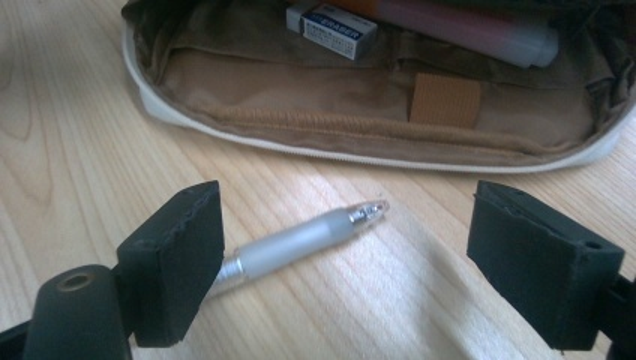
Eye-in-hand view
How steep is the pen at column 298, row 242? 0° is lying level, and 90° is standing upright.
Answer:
1°
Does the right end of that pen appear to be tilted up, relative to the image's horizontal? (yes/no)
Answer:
yes
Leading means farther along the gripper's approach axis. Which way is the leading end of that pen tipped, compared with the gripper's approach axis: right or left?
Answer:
right
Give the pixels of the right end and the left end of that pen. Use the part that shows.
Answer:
column 388, row 204 and column 202, row 282
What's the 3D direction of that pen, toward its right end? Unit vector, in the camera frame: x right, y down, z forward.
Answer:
(0.92, -0.36, 0.18)
